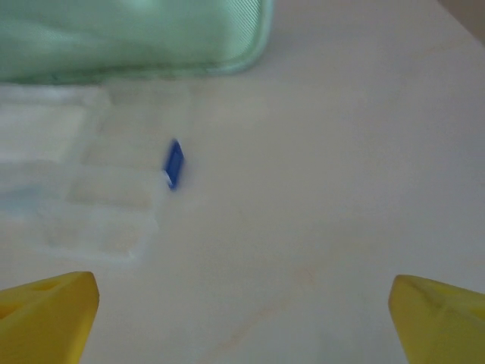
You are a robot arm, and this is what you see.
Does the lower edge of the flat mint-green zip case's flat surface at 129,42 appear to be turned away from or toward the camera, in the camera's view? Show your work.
Normal (right, down, forward): [0.09, 0.86, -0.51]
Result: away
